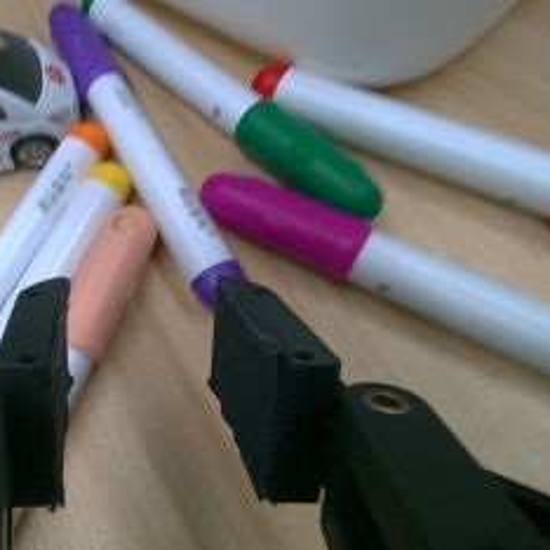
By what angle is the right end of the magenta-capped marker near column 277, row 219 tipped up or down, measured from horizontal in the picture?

25° down.

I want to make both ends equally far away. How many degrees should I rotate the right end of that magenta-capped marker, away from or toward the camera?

Turn it 6° away from the camera.

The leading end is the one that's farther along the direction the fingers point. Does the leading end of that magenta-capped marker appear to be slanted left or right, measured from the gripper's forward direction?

Left.

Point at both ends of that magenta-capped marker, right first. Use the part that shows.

column 358, row 256 and column 202, row 185

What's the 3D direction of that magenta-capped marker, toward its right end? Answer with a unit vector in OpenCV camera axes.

(0.88, 0.47, -0.07)

